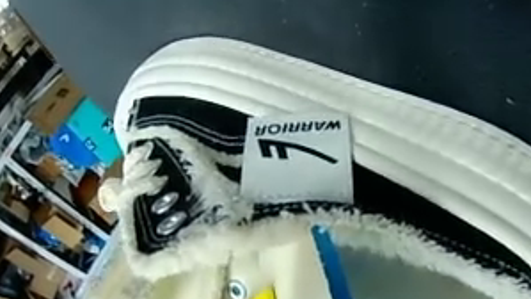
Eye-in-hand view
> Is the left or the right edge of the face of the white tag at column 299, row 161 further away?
left
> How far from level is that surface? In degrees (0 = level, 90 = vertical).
78°
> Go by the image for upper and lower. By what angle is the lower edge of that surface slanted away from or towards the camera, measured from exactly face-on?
23° towards
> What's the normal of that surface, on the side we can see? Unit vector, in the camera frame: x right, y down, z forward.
(-0.35, -0.40, -0.85)
